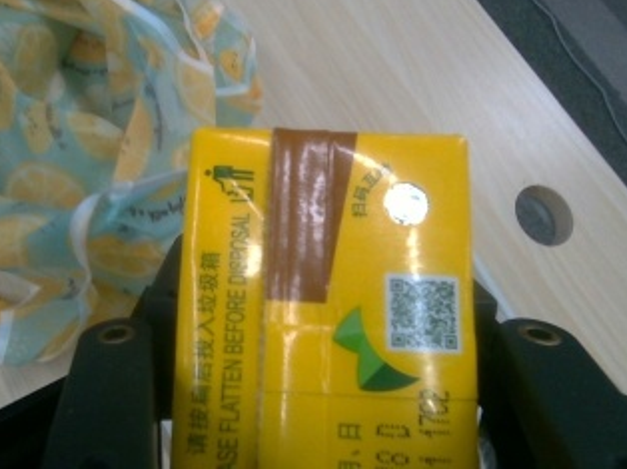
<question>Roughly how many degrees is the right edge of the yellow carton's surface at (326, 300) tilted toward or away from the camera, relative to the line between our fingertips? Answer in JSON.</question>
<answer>{"direction": "toward", "degrees": 3}</answer>
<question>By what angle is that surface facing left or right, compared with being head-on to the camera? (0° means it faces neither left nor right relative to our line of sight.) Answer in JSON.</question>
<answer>{"direction": "right", "degrees": 7}</answer>
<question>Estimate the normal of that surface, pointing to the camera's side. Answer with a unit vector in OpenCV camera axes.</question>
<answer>x=0.09, y=-0.16, z=-0.98</answer>
